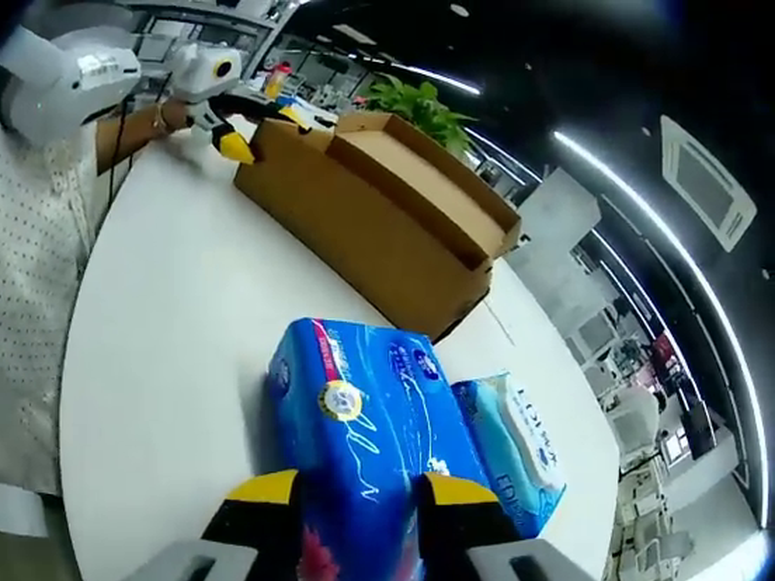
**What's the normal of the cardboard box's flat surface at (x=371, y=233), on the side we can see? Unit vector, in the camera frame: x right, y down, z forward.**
[-0.34, 0.28, -0.90]

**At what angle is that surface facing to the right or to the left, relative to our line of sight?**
23 deg left

